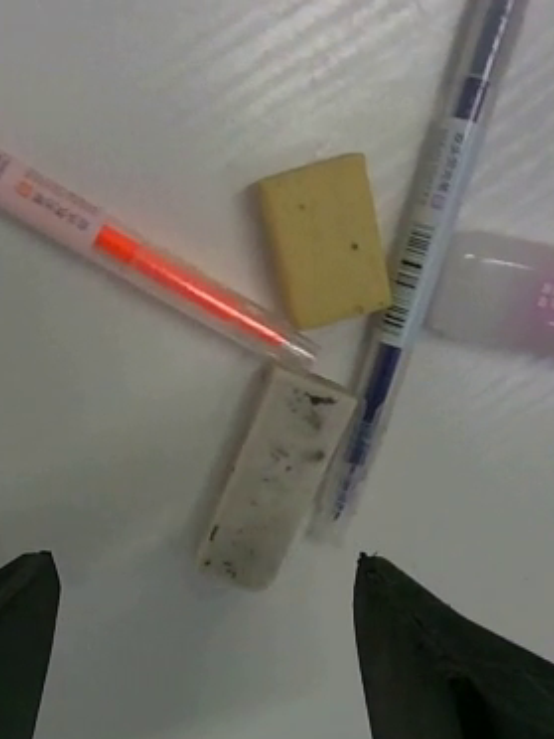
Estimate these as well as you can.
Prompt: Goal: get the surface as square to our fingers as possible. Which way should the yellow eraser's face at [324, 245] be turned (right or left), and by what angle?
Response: Turn it left by 3°

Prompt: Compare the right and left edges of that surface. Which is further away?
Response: Right

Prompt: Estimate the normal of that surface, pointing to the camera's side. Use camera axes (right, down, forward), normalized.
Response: [0.11, 0.27, -0.96]

